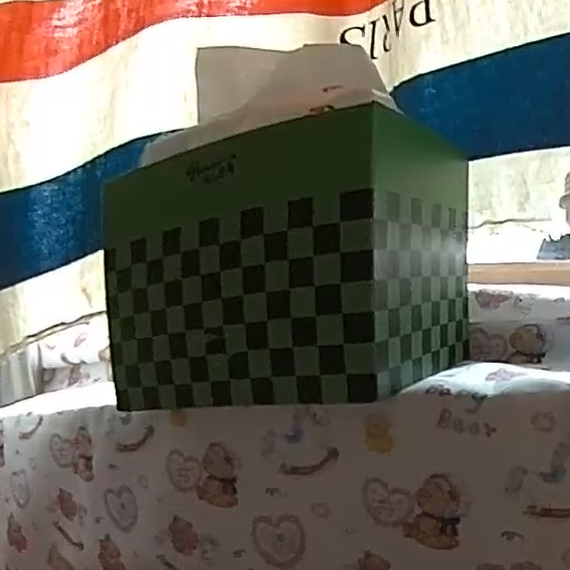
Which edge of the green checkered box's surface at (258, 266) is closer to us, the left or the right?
the right edge

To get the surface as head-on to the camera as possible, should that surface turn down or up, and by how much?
turn it 2° up

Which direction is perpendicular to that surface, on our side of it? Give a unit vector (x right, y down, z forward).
x=-0.56, y=0.05, z=-0.83

